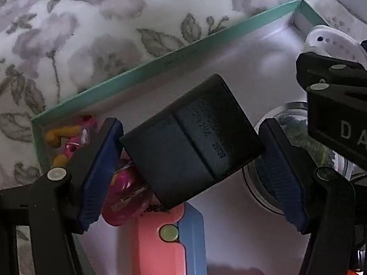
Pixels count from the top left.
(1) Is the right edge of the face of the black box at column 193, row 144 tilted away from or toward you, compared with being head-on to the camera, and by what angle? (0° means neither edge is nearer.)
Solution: 6 degrees away
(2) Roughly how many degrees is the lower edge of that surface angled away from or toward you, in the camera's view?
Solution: 6 degrees away
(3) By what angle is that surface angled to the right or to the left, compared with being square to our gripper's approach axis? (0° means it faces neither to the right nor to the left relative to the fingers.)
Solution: 4 degrees right
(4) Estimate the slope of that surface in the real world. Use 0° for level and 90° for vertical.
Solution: 20 degrees
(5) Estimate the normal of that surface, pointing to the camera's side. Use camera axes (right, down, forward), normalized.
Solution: (0.06, 0.07, -1.00)
